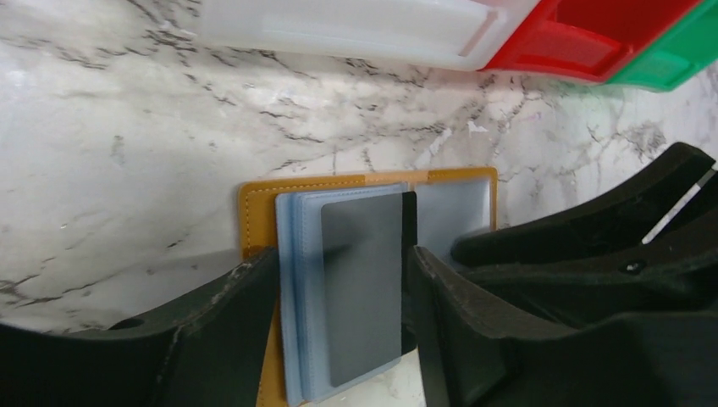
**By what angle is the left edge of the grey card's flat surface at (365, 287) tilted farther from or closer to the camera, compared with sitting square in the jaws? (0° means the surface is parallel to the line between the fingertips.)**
35 degrees closer to the camera.

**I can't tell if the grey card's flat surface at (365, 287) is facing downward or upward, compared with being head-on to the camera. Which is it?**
Downward.

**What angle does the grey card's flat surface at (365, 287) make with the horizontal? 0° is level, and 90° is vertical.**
3 degrees.

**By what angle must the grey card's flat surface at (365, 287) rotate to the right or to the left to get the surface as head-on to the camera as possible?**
Turn it 38 degrees to the left.

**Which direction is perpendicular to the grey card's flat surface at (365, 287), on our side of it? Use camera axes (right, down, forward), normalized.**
(0.57, 0.10, -0.81)

